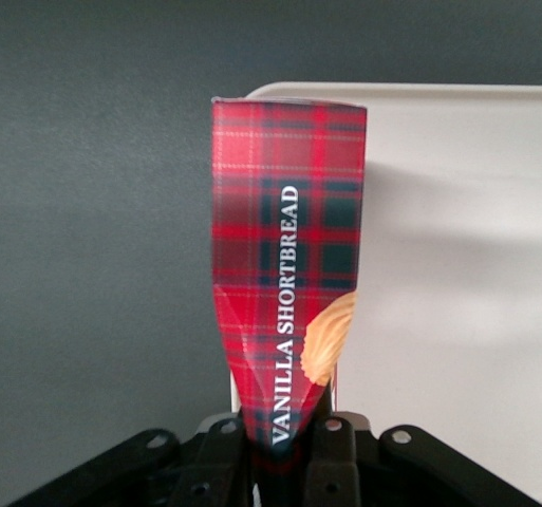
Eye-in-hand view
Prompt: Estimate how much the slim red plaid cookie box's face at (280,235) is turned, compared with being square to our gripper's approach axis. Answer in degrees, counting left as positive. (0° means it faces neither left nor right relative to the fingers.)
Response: -3

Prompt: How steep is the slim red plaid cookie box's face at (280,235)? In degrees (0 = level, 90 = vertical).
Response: 3°

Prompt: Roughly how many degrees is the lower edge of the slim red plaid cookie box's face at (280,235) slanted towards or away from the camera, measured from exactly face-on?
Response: 4° away

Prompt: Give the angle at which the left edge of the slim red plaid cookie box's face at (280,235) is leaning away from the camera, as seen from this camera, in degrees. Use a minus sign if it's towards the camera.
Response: 1

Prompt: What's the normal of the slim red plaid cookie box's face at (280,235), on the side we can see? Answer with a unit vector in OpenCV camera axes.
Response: (-0.05, 0.11, -0.99)

